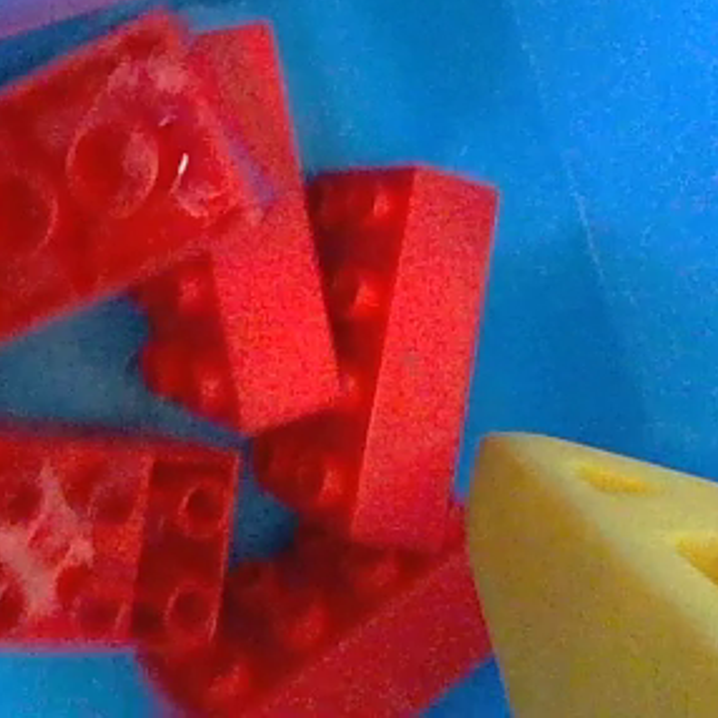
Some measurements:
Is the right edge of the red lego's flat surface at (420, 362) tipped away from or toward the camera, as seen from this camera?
Away.
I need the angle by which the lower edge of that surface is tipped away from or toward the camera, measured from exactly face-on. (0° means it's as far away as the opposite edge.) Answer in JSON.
{"direction": "away", "degrees": 10}
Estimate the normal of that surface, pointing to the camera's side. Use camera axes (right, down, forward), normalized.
(0.58, 0.14, -0.80)
